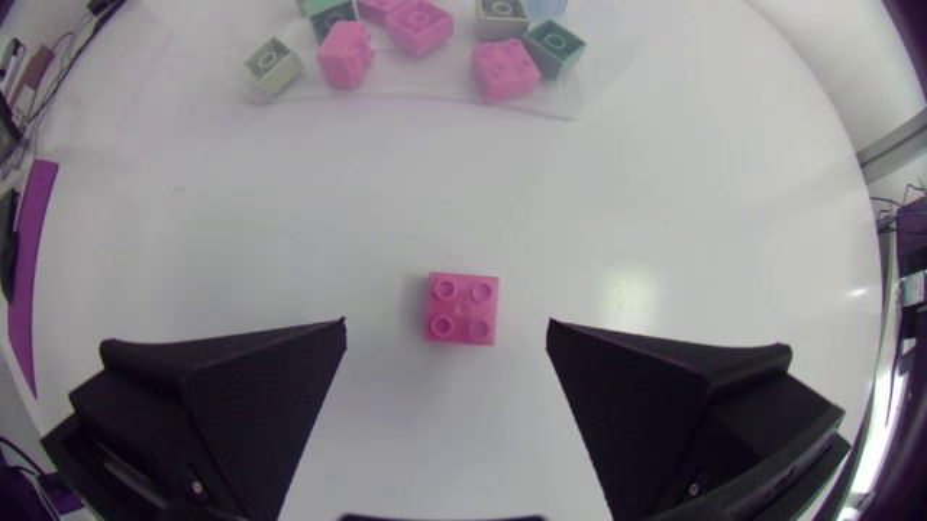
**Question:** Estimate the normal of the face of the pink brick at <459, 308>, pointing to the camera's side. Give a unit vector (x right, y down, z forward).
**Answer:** [0.06, -0.11, -0.99]

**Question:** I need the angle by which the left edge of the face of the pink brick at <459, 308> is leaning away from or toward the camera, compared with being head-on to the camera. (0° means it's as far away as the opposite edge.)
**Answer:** toward by 3 degrees

